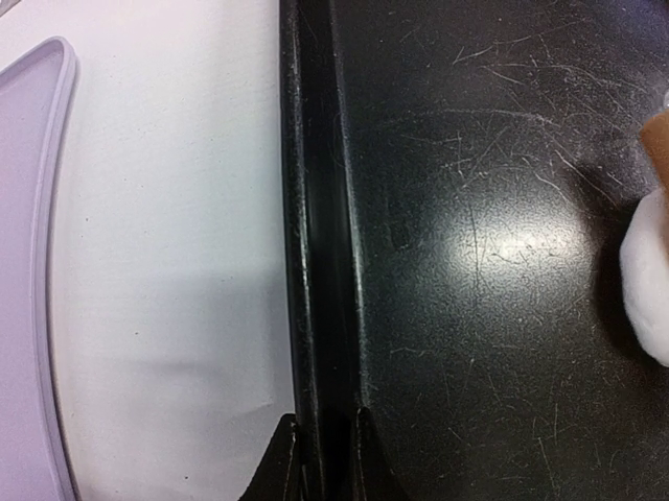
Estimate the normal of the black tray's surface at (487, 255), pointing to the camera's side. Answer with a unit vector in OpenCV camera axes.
(-0.15, -0.11, -0.98)
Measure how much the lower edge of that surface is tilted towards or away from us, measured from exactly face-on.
Towards by 6 degrees
